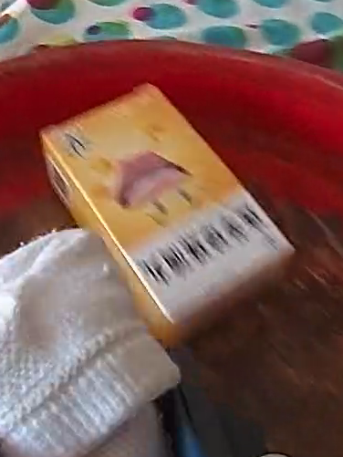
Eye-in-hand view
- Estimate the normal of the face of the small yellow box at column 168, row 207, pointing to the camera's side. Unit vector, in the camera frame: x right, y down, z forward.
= [0.10, -0.49, -0.87]
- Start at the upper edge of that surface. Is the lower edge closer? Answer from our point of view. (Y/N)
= Y
